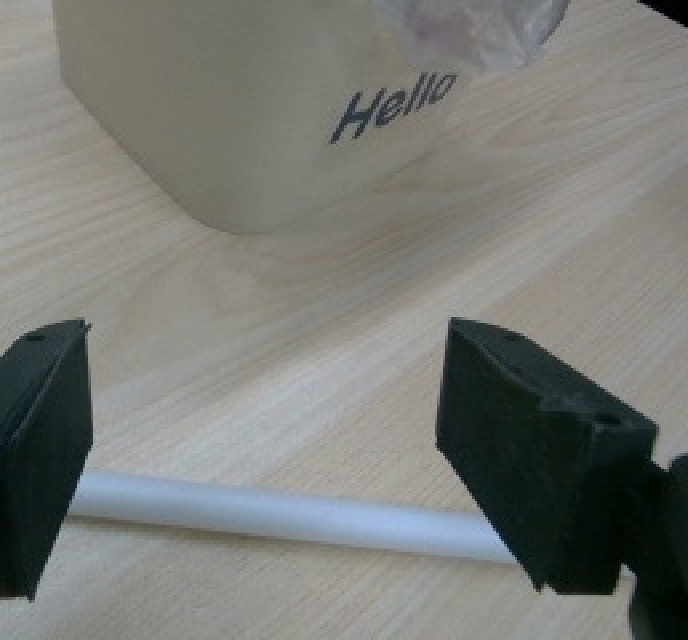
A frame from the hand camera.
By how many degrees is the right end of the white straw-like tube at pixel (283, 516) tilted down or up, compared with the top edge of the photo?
Down by 7°

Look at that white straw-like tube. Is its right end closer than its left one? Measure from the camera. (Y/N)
N

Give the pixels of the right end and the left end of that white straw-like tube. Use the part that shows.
(512, 544) and (73, 490)

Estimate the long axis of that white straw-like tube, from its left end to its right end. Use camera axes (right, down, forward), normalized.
x=0.95, y=0.14, z=0.26

